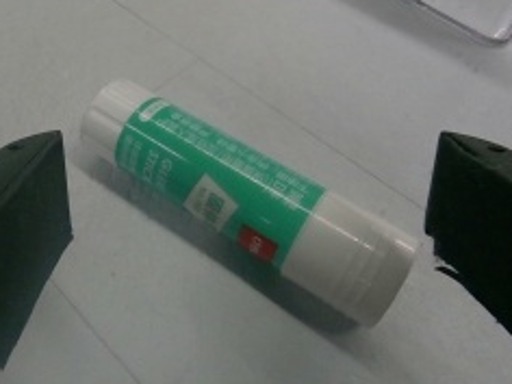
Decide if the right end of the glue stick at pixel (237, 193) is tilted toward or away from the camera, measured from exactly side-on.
Toward.
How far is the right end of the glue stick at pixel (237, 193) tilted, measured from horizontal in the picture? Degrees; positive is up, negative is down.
-31
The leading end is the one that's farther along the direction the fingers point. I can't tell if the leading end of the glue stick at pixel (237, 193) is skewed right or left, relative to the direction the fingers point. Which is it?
Left.
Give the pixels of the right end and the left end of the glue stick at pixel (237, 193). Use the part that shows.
(398, 289) and (90, 104)
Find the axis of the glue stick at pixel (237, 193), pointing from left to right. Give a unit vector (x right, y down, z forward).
x=0.85, y=0.50, z=-0.15
